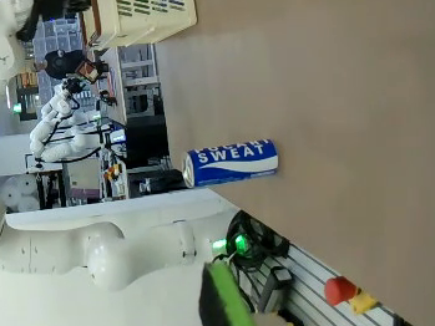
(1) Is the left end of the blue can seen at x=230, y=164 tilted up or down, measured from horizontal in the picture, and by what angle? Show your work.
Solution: Ends: left x=182, y=173; right x=277, y=155
Result: 11 degrees down
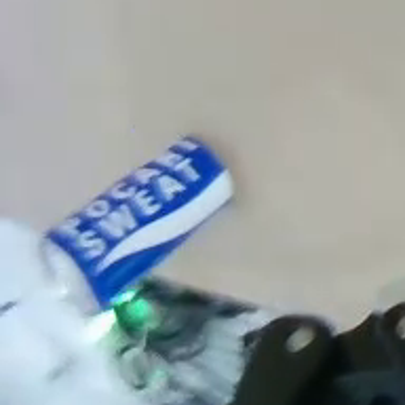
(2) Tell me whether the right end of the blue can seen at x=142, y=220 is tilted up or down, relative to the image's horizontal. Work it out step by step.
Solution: Ends: right x=218, y=158; left x=68, y=281
Result: up
